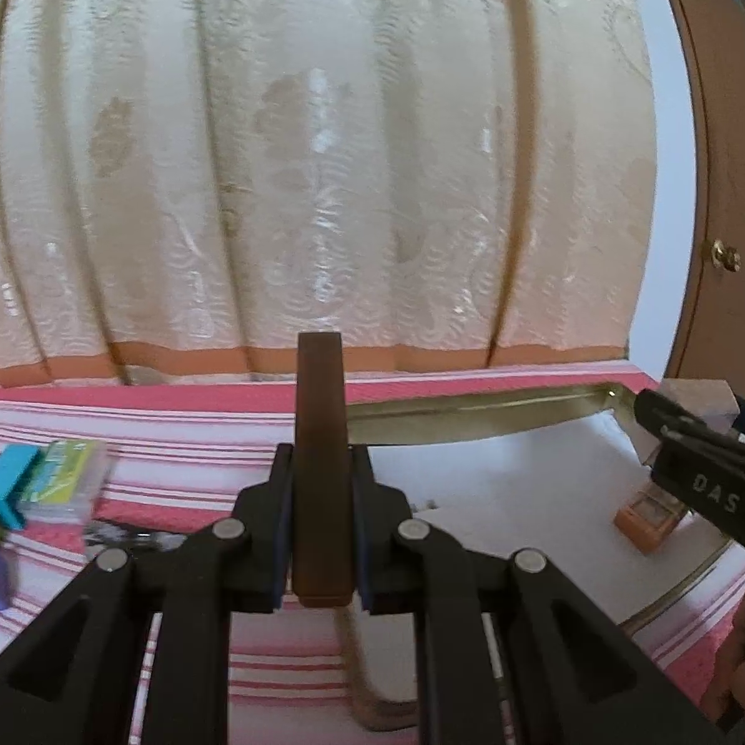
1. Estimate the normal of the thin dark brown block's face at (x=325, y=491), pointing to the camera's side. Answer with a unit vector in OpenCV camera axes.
[0.09, -0.67, -0.74]
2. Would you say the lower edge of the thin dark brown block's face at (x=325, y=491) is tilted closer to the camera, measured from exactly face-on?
yes
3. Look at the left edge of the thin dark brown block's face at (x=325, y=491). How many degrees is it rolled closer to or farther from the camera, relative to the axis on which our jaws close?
farther from the camera by 1°
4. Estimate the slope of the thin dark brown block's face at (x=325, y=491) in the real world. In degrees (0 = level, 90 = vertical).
21°
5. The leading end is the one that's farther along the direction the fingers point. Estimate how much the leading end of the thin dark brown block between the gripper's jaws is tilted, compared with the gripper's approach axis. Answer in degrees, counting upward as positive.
31
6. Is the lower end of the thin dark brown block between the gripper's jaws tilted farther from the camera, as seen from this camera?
no
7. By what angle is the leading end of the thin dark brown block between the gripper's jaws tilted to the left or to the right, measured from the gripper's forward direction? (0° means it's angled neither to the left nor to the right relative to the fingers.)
to the left by 1°
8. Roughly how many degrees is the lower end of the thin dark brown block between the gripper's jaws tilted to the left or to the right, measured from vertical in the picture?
to the right by 1°
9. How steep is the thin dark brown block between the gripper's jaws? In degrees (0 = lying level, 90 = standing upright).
22°
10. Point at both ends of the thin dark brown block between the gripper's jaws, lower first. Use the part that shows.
(x=324, y=607) and (x=320, y=332)
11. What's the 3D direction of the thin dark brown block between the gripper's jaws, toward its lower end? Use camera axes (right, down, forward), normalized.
[0.10, 0.74, -0.66]
